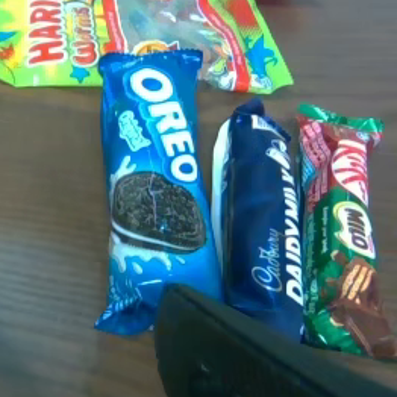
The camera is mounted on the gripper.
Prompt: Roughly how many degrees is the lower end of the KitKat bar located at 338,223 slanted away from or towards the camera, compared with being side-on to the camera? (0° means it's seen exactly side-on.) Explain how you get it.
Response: Ends: lower 346,352; upper 332,103
Axis, upper to lower (right, down, forward): [-0.12, 0.77, -0.62]
Result: 39° towards

